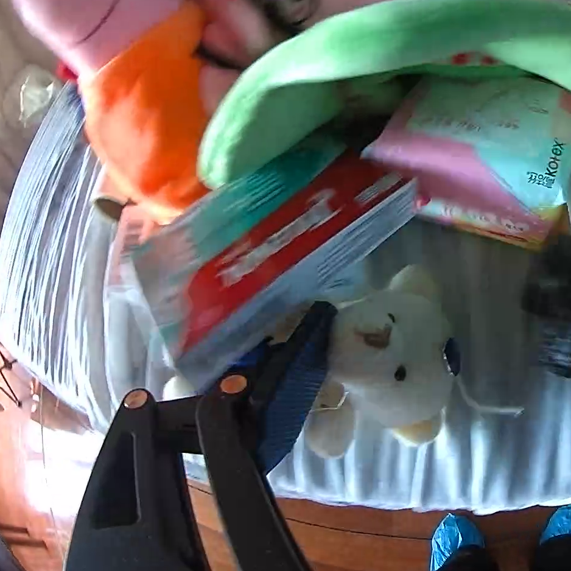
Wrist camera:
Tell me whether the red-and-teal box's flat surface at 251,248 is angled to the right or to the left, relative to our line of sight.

Left

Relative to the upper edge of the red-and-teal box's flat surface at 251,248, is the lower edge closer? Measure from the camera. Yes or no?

Yes

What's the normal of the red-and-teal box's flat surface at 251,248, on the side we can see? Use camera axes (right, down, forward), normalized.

[-0.13, -0.51, -0.85]

